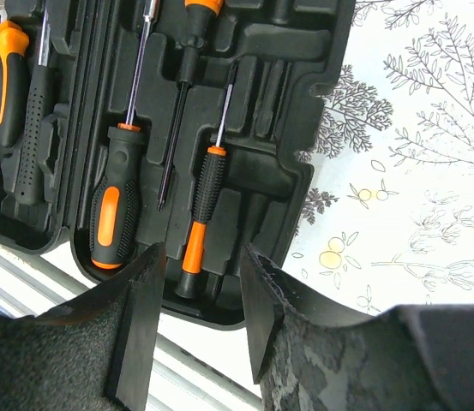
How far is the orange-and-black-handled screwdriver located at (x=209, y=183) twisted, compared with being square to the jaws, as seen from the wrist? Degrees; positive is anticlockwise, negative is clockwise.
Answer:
-16
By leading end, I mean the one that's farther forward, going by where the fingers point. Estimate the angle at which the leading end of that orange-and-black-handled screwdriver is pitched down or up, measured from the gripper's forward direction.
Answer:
49° up
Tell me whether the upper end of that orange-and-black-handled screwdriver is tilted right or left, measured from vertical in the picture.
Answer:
Right
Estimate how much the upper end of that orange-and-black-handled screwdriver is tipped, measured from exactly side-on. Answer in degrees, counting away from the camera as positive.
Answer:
-5
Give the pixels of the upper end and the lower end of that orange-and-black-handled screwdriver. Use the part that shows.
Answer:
(x=236, y=63) and (x=184, y=297)
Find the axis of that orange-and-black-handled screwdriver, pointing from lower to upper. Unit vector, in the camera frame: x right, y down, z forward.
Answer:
[0.23, -0.97, -0.12]
